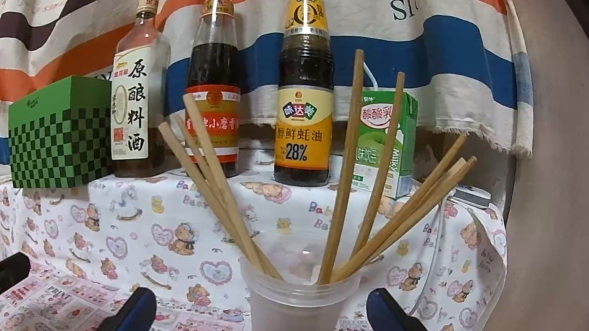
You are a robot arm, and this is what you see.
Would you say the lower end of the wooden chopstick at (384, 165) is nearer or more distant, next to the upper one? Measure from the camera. More distant
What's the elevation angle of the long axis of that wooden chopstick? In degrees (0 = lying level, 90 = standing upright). 80 degrees
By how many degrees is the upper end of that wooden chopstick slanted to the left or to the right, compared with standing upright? Right by 8 degrees
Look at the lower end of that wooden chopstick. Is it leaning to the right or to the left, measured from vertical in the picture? Left
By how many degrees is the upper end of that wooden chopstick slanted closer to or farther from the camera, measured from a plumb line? Closer by 6 degrees
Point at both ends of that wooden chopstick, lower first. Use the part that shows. (355, 257) and (402, 72)
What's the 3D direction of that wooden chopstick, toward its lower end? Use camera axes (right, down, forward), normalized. (-0.17, 0.96, 0.22)
